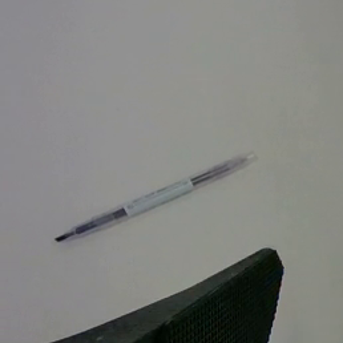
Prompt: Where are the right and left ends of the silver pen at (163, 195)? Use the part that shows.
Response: (255, 155) and (56, 241)

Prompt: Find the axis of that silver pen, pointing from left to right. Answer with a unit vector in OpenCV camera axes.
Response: (0.90, -0.42, 0.12)

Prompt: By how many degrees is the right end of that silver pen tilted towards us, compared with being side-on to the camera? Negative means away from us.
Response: -6

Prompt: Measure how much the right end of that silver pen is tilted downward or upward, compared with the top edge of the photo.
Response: Up by 23 degrees.

